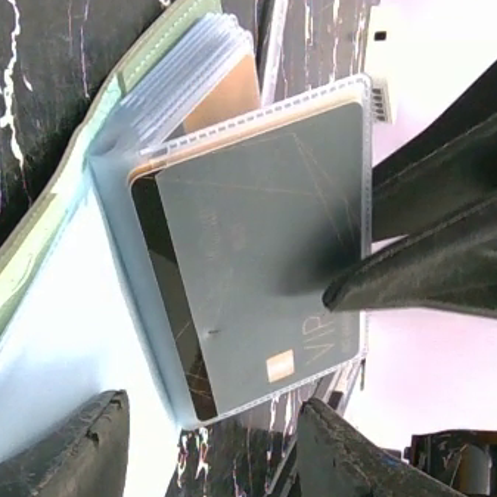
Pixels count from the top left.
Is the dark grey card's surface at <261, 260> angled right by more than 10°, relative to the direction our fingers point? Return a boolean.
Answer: true
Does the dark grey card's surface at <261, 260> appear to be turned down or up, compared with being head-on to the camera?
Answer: down
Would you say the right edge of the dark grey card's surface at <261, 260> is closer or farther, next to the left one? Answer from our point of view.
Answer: farther
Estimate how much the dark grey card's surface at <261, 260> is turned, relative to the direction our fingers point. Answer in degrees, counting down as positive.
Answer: -10
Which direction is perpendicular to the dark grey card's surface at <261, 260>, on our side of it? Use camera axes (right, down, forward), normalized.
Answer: [0.39, 0.51, -0.76]
